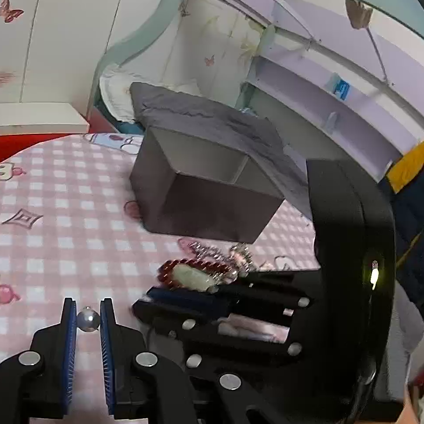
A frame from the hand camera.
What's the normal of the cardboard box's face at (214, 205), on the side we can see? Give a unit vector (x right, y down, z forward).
x=0.37, y=0.66, z=-0.66
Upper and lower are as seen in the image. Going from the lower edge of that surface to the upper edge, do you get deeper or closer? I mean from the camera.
closer
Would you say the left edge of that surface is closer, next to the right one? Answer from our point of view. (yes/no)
yes
